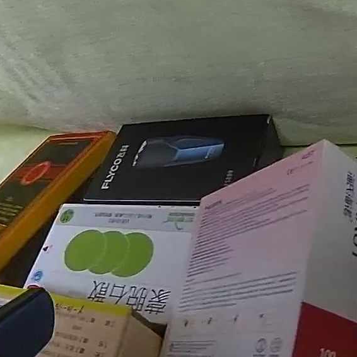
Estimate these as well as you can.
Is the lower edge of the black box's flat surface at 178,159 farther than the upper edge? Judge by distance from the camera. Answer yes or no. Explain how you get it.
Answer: Normal (right, down, forward): (-0.38, -0.61, -0.69)
Result: No.
